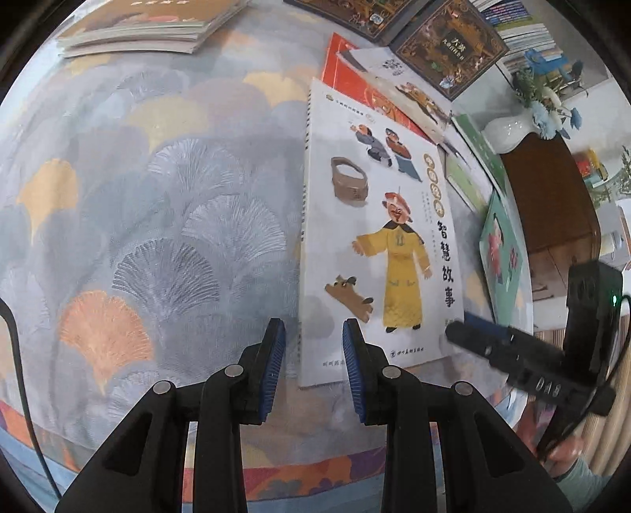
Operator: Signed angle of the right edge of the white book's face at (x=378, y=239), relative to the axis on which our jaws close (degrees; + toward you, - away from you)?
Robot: -25
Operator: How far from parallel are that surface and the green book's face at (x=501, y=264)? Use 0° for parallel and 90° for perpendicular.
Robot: 6°
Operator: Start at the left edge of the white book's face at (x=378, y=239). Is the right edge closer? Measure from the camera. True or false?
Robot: False
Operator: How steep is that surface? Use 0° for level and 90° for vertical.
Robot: 1°
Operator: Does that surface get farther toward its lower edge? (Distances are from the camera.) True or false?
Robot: False
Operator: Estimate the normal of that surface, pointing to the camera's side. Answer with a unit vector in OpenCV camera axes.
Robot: (0.44, -0.22, -0.87)
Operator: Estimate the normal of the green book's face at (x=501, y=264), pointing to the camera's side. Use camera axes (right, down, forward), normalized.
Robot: (0.51, -0.15, -0.85)
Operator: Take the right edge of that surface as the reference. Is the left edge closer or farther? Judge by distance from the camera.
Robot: Closer
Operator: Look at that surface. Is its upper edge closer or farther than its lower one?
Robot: Farther
